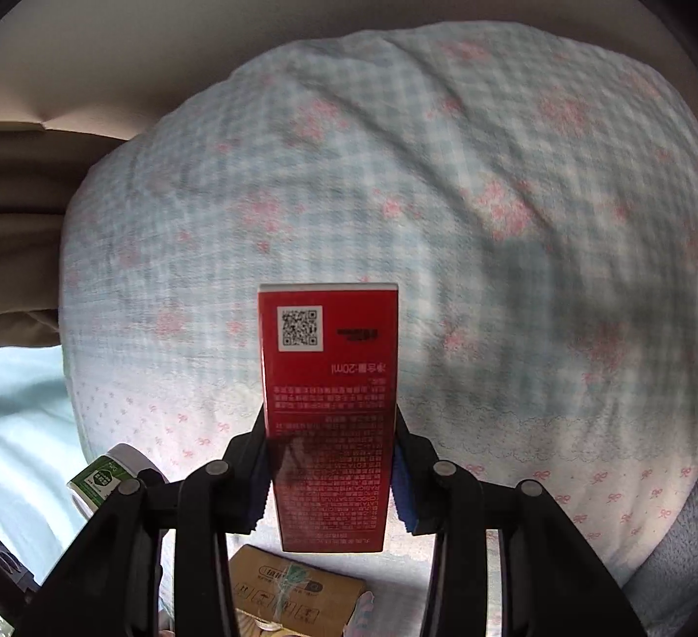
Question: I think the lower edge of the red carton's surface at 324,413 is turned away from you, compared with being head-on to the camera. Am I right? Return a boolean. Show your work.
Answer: Normal (right, down, forward): [0.03, 0.10, -0.99]
Result: True

